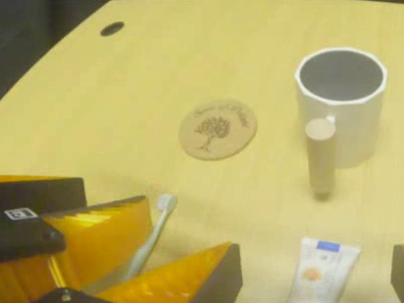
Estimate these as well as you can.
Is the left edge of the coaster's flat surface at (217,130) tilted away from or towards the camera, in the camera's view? away
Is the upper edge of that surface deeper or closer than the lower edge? deeper
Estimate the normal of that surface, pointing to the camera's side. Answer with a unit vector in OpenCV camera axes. (-0.29, -0.58, -0.76)
